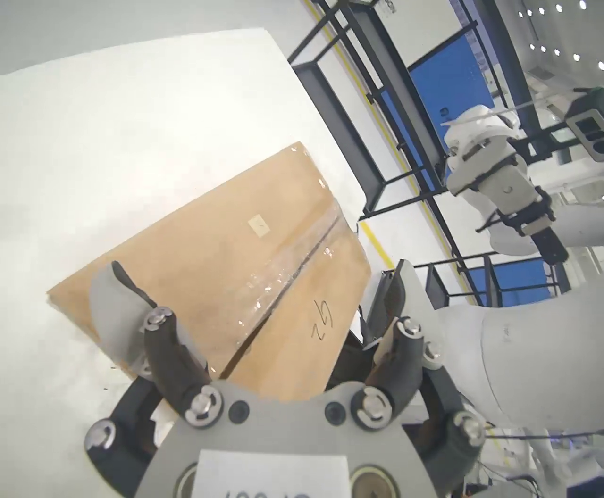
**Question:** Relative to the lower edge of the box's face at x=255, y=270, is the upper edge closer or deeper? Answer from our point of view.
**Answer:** deeper

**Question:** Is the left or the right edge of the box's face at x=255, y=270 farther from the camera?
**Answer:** the right edge

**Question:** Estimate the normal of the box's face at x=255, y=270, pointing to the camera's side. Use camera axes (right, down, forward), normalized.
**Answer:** (0.71, -0.21, -0.68)

